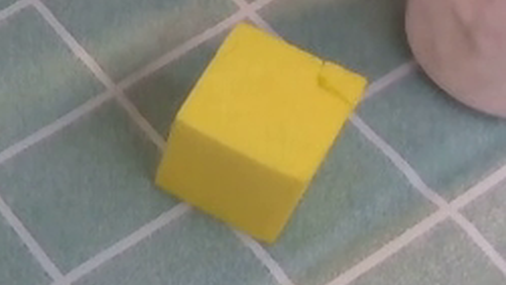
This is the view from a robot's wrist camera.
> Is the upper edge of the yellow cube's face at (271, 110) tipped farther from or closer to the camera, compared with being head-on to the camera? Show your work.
Normal (right, down, forward): [0.19, -0.48, -0.85]
Result: farther from the camera
